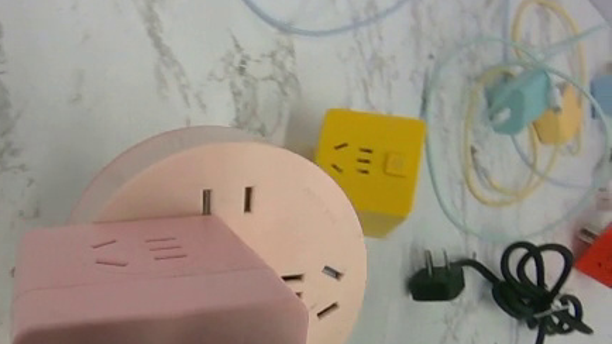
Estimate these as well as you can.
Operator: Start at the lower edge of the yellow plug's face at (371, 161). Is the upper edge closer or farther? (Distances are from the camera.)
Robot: Farther
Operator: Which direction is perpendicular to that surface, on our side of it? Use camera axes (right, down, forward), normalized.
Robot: (0.06, -0.32, -0.95)
